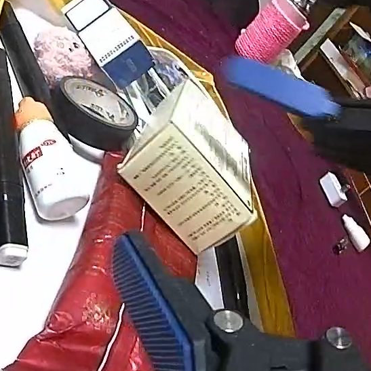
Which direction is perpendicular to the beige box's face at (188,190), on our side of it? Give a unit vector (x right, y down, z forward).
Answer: (-0.06, 0.48, -0.87)
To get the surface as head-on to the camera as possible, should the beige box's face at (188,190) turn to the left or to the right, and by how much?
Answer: Turn it to the right by 3°
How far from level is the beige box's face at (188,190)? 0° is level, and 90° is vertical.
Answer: 84°
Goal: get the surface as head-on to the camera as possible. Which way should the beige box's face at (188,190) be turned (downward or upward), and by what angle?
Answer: Turn it upward by 30°
